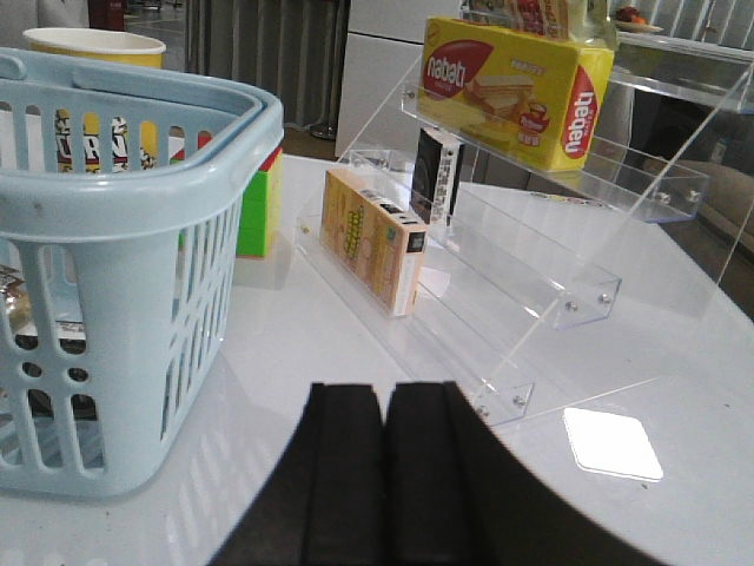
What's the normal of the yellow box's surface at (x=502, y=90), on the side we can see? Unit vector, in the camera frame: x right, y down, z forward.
[-0.87, 0.15, -0.47]
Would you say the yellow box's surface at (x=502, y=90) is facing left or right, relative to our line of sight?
left
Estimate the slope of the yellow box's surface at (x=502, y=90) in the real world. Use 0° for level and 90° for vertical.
88 degrees
